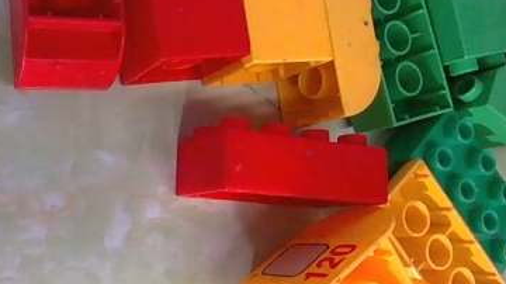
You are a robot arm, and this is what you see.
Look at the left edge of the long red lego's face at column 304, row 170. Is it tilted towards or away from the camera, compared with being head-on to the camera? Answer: Towards the camera
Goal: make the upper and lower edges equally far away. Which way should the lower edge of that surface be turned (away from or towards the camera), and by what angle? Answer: Turn it 6° away from the camera
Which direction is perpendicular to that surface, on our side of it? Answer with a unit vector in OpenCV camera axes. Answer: (0.57, -0.13, -0.81)
